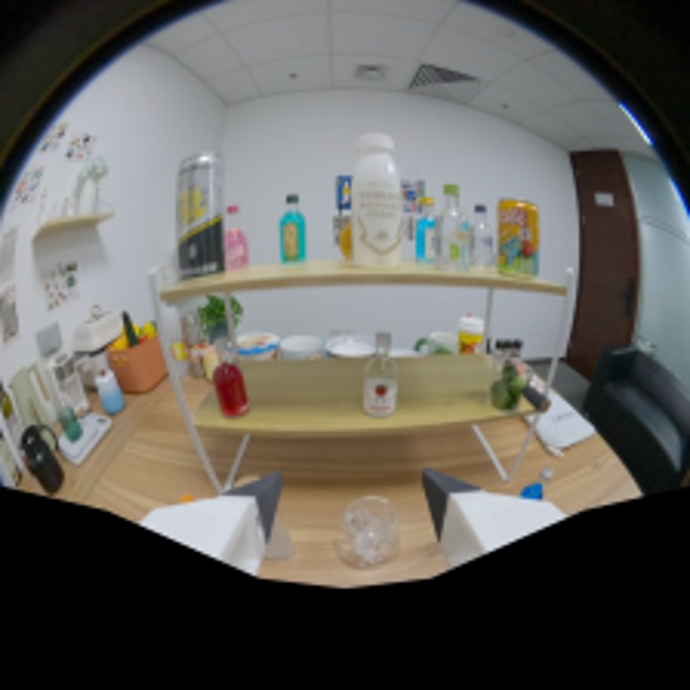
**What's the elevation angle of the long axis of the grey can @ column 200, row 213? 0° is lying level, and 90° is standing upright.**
89°.

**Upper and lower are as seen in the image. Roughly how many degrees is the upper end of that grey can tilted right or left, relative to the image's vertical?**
0°.

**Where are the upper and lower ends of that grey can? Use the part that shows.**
column 202, row 153 and column 203, row 275

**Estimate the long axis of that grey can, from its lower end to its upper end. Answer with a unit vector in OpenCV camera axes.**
[-0.02, -0.93, -0.37]

